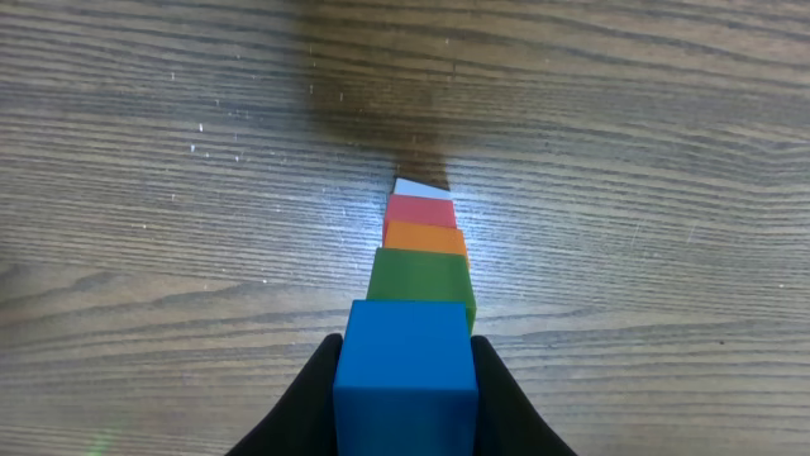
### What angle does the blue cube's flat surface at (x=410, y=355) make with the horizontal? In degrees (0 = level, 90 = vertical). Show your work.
Normal (right, down, forward): (0.04, -0.84, -0.54)
Up: (-0.03, 0.39, -0.92)
Result: 81 degrees

